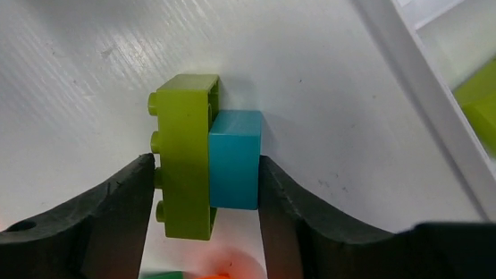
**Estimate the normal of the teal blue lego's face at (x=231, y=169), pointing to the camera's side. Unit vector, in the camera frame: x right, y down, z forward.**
x=-0.08, y=0.31, z=-0.95

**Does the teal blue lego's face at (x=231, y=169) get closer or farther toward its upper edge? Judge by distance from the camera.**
closer

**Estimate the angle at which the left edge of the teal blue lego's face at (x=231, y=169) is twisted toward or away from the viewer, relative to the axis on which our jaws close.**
9° away

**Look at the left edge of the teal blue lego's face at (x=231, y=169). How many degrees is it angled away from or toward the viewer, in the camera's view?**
8° away

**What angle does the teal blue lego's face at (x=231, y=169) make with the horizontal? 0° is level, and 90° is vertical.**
3°

